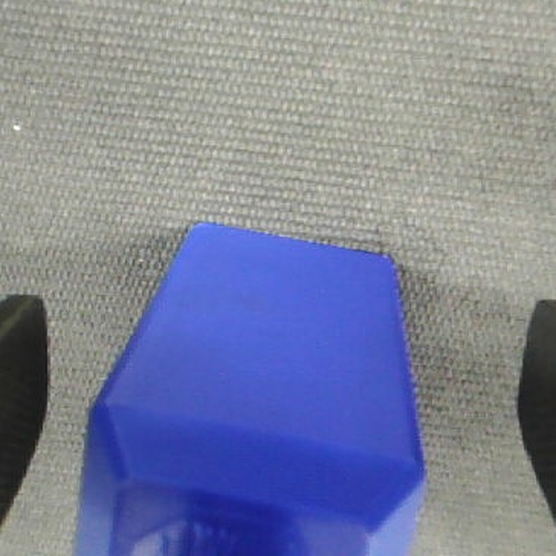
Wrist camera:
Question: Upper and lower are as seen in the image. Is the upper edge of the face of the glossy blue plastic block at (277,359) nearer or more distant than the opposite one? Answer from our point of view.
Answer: more distant

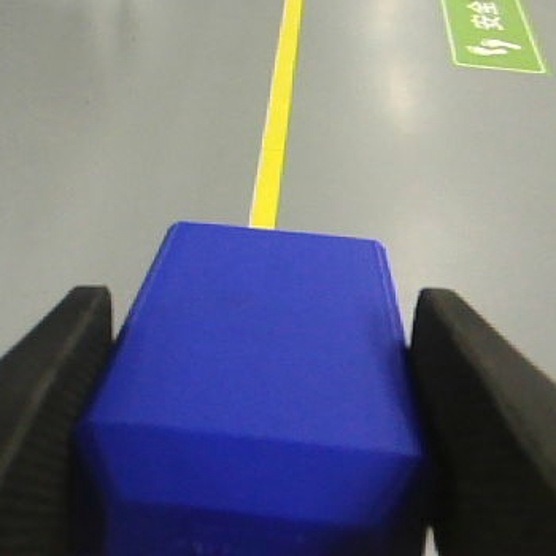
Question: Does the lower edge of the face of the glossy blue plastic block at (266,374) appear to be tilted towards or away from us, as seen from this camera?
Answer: towards

